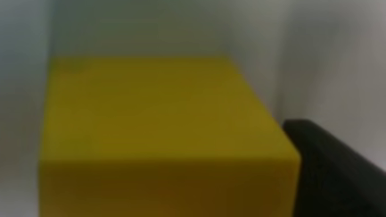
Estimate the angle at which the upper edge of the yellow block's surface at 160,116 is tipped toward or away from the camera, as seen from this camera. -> 62 deg away.
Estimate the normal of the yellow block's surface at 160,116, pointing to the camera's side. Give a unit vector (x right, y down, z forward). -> [0.09, -0.89, -0.44]
